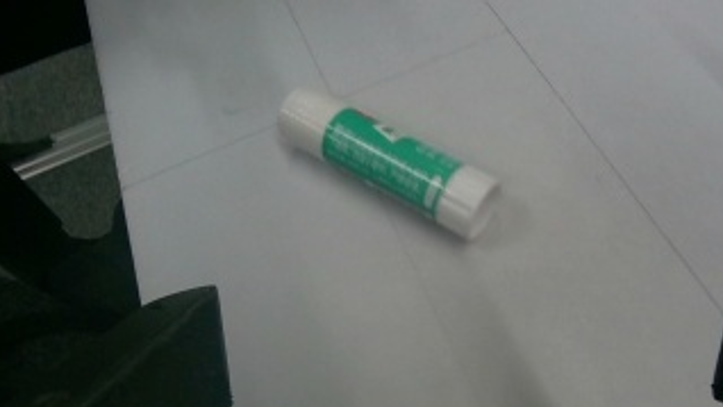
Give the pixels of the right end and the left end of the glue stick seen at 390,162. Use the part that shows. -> 491,214 and 282,106
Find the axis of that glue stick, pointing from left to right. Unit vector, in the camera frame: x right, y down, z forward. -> [0.77, 0.43, -0.47]
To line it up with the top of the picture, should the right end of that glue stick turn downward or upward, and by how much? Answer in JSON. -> {"turn": "up", "degrees": 27}
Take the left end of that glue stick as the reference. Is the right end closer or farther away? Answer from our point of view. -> closer
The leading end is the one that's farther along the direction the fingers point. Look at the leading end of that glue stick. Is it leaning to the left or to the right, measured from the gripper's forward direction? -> left
